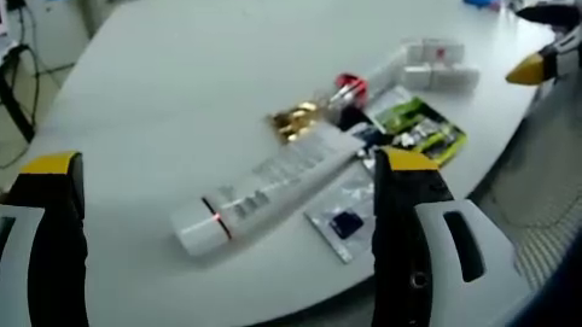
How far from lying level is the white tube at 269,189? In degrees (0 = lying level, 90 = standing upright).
6 degrees
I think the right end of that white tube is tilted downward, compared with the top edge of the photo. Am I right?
no
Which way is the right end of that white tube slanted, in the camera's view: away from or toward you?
away
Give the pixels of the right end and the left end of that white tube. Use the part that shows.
351,127 and 178,238
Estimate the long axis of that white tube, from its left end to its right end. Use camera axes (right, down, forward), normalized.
x=0.71, y=-0.49, z=0.51
